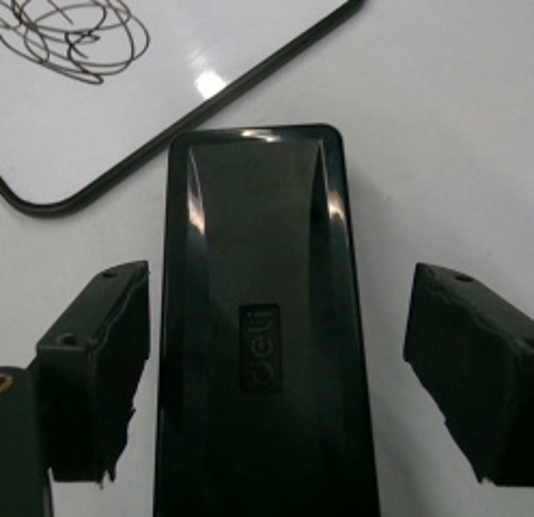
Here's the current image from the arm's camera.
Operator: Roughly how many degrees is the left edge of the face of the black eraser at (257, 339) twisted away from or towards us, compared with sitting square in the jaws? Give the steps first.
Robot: Normal (right, down, forward): [0.00, -0.31, -0.95]
Line between the fingertips: [1.00, 0.01, 0.08]
Result: away from us by 4°
